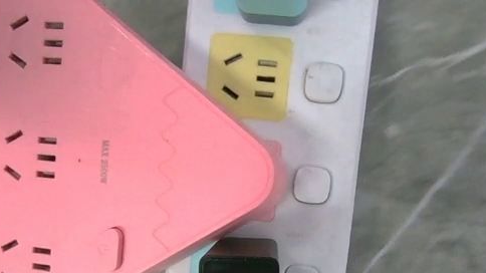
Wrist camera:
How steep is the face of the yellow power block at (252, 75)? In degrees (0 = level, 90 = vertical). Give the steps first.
Normal (right, down, forward): (-0.16, -0.10, -0.98)
Up: (-0.10, -0.13, -0.99)
Result: 4°

